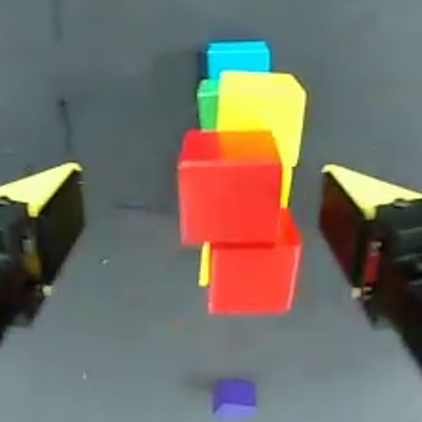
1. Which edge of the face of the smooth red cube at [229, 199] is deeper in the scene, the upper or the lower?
Lower
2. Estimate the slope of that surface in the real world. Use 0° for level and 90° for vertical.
2 deg
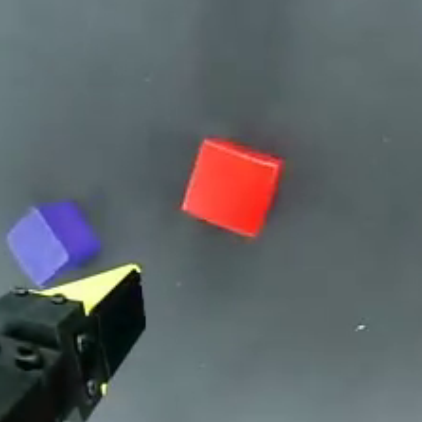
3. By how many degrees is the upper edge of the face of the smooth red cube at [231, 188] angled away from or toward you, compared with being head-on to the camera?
4 deg toward
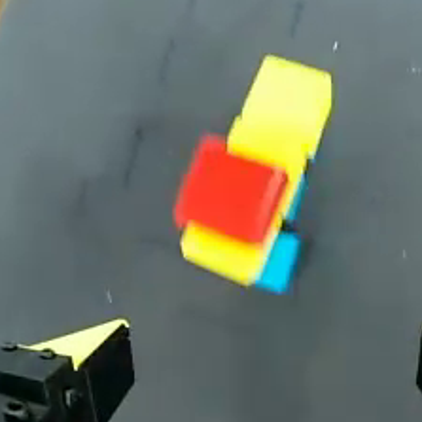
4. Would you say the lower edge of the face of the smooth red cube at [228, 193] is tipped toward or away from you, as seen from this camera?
Toward
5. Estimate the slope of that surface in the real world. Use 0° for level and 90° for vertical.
5 deg
